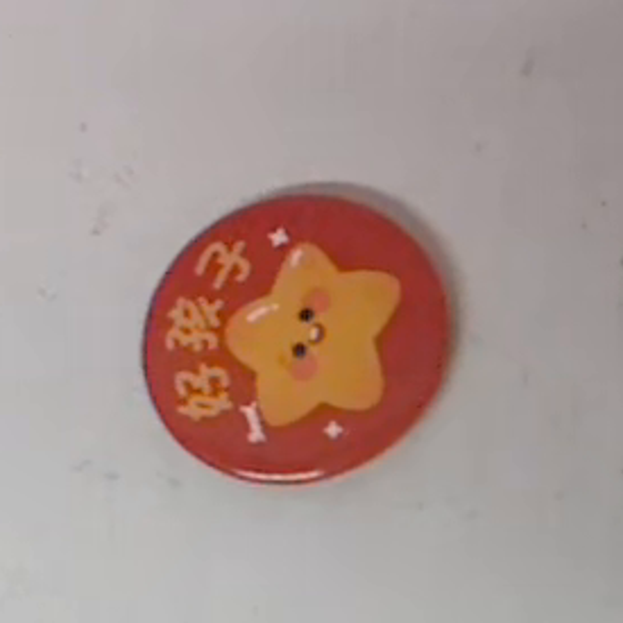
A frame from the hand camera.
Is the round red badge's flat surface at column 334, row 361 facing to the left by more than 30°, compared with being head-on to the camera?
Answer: no
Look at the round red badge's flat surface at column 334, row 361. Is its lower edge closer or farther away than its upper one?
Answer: closer
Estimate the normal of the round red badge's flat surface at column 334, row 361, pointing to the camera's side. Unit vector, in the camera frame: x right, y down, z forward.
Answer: [-0.27, -0.34, -0.90]
